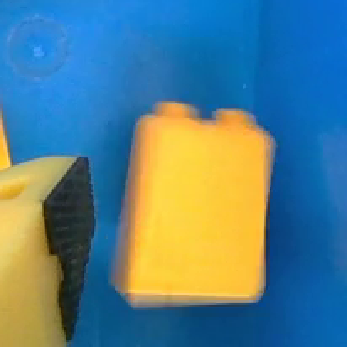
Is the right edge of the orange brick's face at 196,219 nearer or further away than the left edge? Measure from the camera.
further away
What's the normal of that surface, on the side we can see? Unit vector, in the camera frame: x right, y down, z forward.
x=0.26, y=-0.04, z=-0.97
